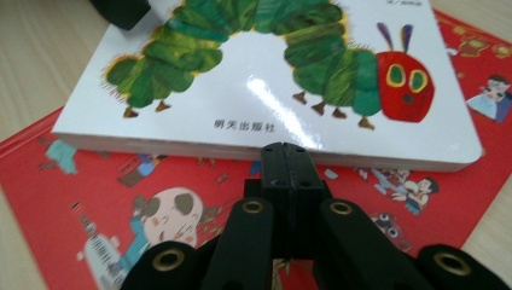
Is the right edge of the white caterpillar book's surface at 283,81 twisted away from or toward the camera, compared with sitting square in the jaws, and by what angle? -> toward the camera by 2 deg
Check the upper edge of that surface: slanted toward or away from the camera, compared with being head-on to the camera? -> away from the camera
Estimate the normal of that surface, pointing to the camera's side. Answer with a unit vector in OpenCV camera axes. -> [-0.03, -0.48, -0.88]
